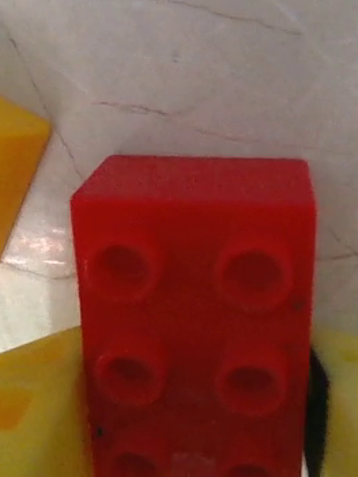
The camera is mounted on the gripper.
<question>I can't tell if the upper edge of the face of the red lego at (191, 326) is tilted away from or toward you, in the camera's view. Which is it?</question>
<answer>toward me</answer>
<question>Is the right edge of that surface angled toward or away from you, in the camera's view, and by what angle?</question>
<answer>toward me by 6 deg</answer>
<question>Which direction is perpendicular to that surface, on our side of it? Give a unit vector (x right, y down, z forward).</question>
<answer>(-0.11, 0.41, -0.91)</answer>
